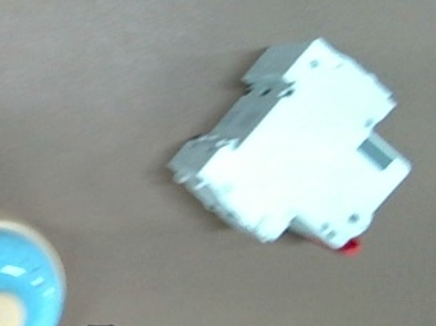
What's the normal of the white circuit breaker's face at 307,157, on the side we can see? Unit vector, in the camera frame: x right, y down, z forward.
[0.41, 0.11, -0.91]
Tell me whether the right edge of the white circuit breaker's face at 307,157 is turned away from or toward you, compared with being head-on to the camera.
away from me
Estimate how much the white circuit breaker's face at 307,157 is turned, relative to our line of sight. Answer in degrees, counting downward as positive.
7
